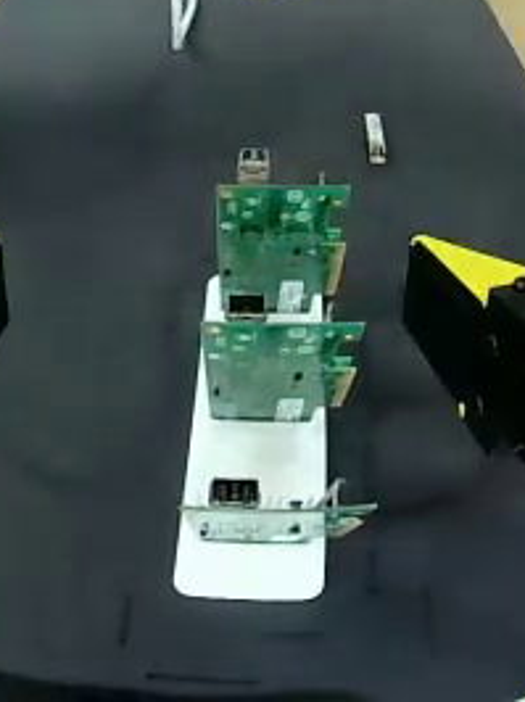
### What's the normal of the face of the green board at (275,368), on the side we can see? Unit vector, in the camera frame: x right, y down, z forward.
[-0.01, 0.89, -0.45]

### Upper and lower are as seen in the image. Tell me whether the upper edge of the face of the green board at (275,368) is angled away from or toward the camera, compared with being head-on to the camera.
toward the camera

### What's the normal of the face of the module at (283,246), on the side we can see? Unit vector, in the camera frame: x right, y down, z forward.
[-0.03, 0.90, -0.44]

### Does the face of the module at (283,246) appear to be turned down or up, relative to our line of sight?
down

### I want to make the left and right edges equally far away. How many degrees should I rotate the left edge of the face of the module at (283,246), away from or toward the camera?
0°

